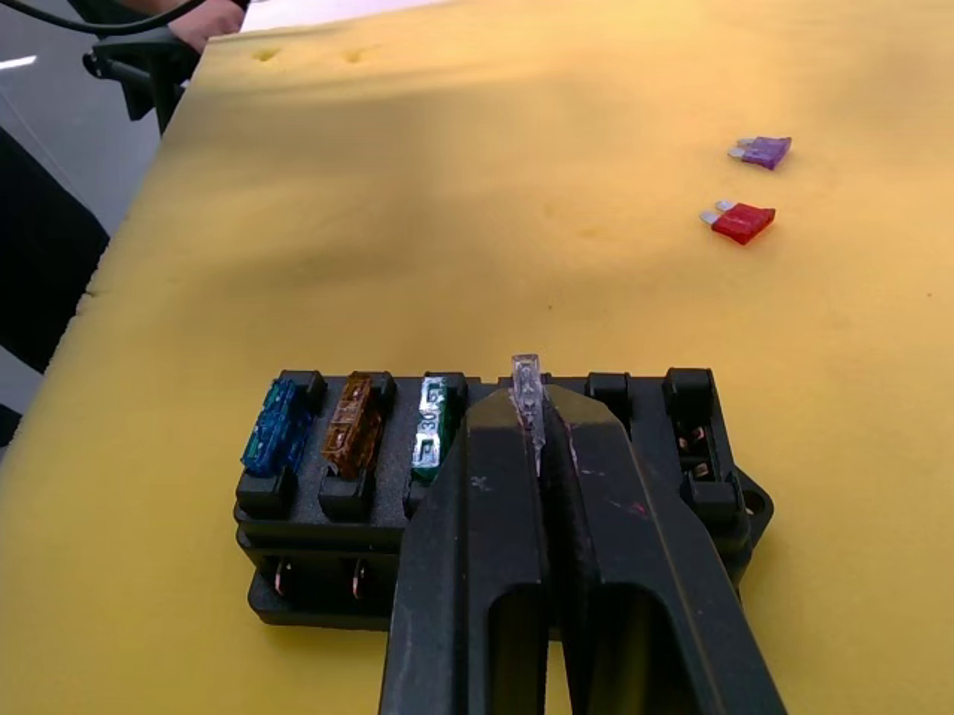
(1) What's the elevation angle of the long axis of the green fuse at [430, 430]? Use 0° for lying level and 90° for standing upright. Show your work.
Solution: Ends: lower [423, 484]; upper [437, 377]
Axis, upper to lower (right, down, forward): x=-0.06, y=0.72, z=-0.69
Up: x=-0.08, y=-0.67, z=-0.74
Result: 2°
